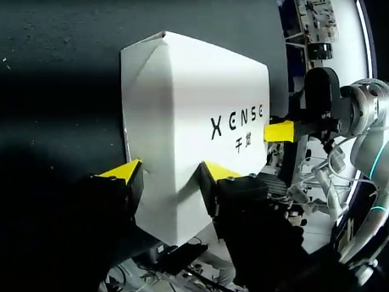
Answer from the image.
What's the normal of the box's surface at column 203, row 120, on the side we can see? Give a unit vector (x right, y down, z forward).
[0.78, 0.20, -0.60]
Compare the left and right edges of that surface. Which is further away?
Right
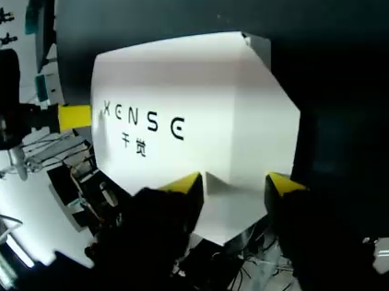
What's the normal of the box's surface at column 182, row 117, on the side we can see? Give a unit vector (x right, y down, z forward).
[-0.62, 0.25, -0.74]
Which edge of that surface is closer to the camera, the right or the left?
Right
